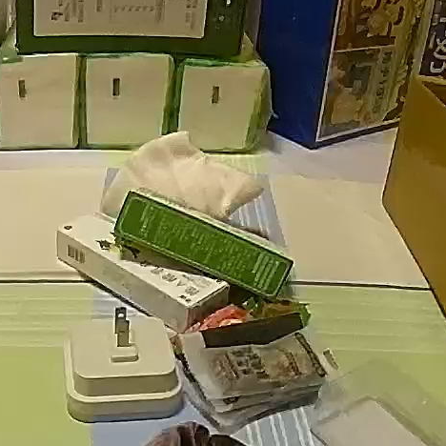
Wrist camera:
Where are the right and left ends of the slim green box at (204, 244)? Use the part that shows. (287, 279) and (120, 210)
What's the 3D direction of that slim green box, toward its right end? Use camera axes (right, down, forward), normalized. (0.92, 0.40, 0.04)
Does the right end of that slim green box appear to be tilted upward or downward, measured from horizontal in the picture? downward
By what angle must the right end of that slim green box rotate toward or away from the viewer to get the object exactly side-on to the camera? turn it 2° toward the viewer
